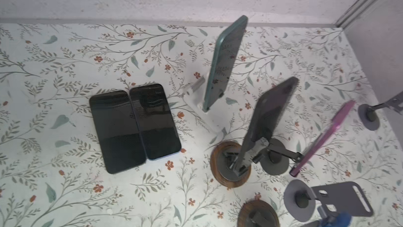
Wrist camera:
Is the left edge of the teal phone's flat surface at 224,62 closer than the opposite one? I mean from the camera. yes
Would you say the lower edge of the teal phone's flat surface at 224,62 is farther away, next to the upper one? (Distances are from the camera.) yes
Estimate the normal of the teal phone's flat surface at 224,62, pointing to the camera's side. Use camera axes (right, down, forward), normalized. [0.77, 0.57, -0.29]
